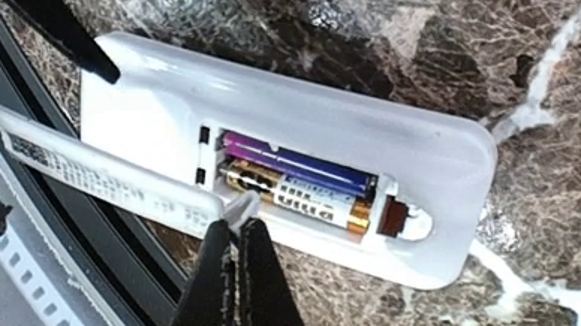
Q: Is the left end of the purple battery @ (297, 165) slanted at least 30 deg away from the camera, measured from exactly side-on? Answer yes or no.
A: No
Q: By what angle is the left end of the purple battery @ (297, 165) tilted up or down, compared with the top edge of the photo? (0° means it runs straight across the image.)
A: 17 deg up
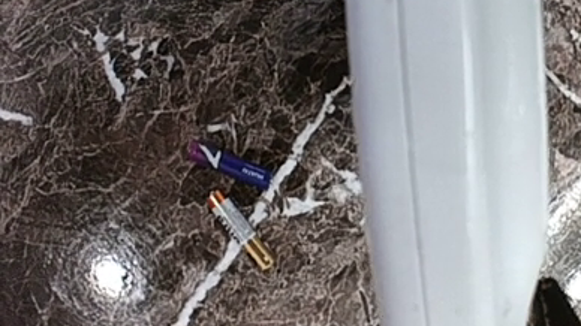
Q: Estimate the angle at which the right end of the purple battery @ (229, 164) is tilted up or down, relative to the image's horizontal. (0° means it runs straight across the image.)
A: 24 deg down
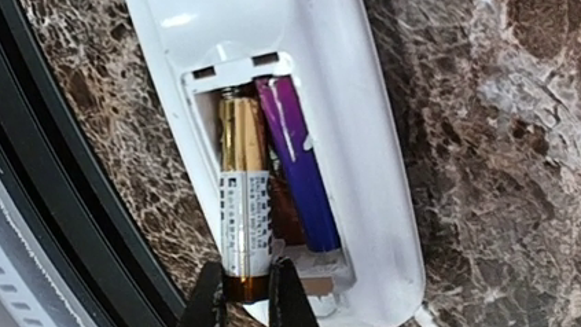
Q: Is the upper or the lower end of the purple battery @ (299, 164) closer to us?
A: Upper
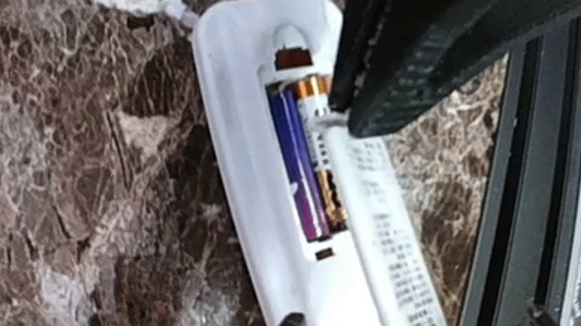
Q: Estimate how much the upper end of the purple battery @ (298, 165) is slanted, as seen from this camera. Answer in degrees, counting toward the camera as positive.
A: 0
